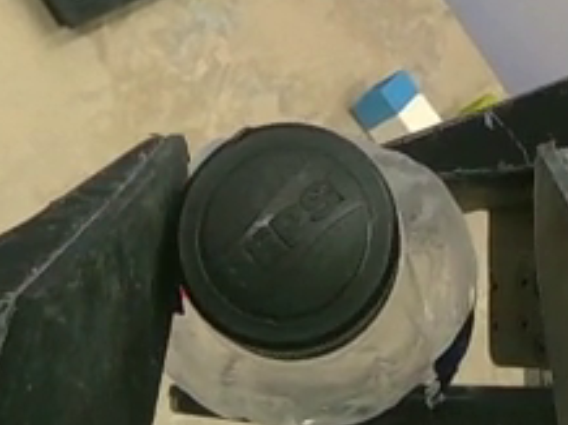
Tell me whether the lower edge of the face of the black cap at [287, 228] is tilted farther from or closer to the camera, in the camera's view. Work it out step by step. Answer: Normal (right, down, forward): x=-0.10, y=-0.21, z=-0.97
Result: closer to the camera
